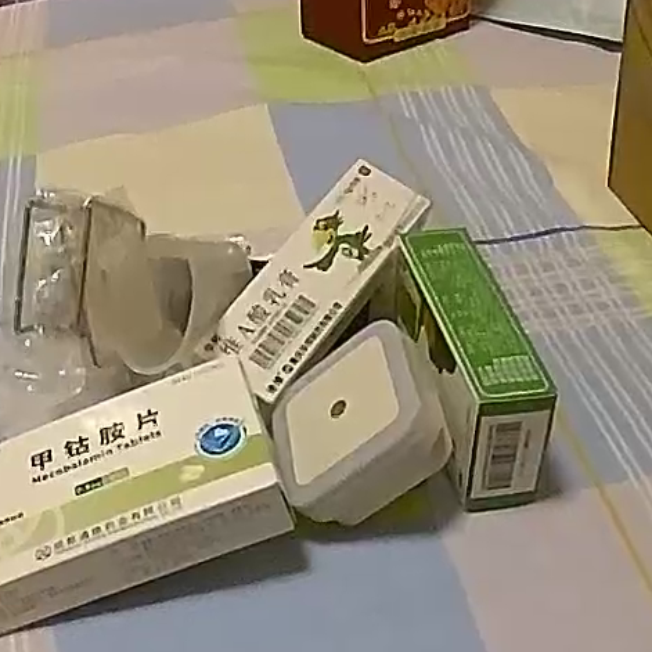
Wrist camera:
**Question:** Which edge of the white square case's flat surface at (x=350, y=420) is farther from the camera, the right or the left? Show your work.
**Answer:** Normal (right, down, forward): x=-0.65, y=-0.53, z=-0.55
Result: The left edge

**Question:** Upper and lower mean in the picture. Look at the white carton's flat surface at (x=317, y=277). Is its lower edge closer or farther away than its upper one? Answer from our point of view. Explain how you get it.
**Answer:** Normal (right, down, forward): x=0.12, y=-0.47, z=-0.88
Result: Closer

